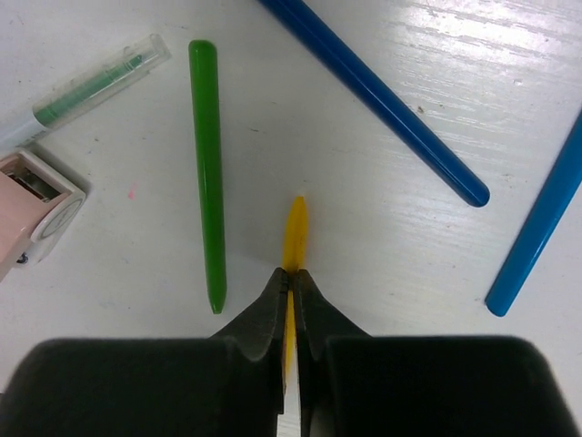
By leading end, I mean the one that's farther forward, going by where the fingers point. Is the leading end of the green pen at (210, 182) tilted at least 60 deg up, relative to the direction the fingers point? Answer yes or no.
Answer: yes
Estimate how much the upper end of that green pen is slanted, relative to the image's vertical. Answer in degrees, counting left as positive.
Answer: 3
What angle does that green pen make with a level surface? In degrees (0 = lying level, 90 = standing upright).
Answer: 1 deg
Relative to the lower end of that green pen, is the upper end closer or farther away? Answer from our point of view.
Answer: closer
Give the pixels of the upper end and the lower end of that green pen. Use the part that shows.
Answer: (202, 40) and (218, 313)
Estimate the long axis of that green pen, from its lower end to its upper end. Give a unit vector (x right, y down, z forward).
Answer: [0.06, -0.87, -0.48]
